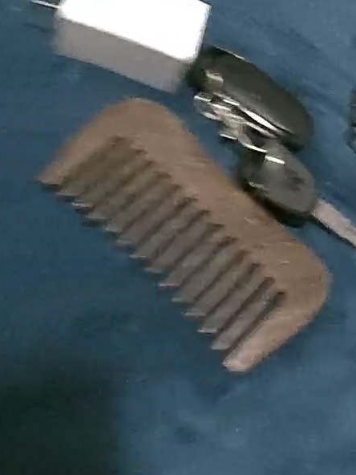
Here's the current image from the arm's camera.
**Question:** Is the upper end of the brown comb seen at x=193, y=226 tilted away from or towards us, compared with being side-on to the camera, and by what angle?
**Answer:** 6° away

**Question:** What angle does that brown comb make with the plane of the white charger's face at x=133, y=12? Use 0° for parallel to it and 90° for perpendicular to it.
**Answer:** 4°

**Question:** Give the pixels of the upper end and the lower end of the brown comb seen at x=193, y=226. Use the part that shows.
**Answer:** x=84, y=124 and x=292, y=337

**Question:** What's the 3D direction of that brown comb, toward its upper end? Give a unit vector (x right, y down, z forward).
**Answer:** x=-0.69, y=-0.71, z=0.11

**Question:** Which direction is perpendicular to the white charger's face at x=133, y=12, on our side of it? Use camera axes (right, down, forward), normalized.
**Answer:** x=0.32, y=-0.35, z=-0.88

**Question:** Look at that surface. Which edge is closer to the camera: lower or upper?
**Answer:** Lower

